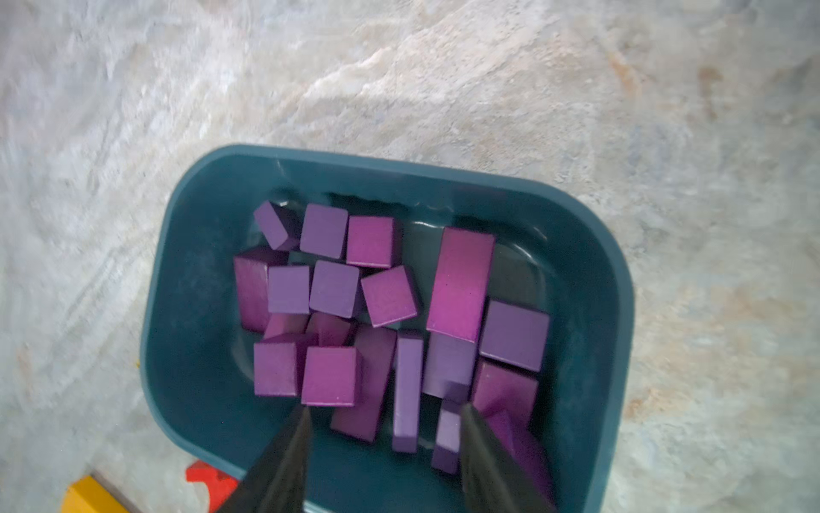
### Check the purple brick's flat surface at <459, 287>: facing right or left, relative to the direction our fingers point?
Left

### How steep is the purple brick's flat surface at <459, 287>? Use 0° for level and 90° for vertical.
1 deg

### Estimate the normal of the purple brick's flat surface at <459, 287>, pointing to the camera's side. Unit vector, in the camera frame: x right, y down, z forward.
x=-0.15, y=-0.06, z=-0.99

